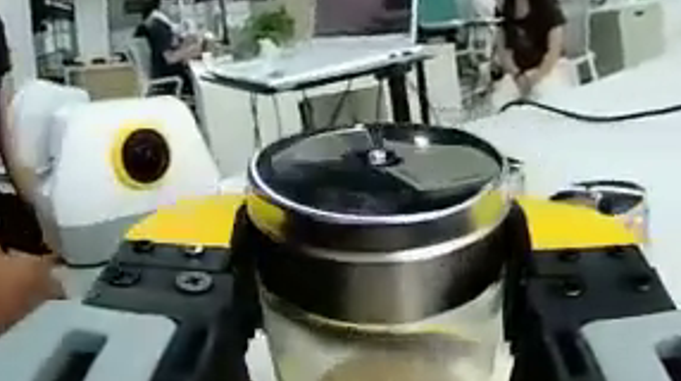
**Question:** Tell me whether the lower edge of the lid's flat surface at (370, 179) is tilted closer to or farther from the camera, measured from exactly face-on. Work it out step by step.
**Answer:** Normal (right, down, forward): [-0.05, -0.85, -0.53]
Result: closer

